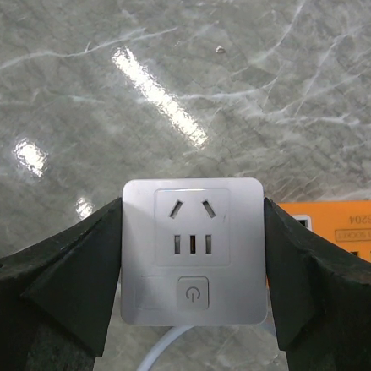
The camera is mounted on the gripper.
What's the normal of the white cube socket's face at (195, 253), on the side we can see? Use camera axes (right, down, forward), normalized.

(-0.05, -0.05, -1.00)

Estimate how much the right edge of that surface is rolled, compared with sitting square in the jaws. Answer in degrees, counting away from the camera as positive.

1

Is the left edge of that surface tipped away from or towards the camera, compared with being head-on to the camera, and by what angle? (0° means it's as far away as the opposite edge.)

Away by 1 deg.

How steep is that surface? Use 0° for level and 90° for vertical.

6 deg.

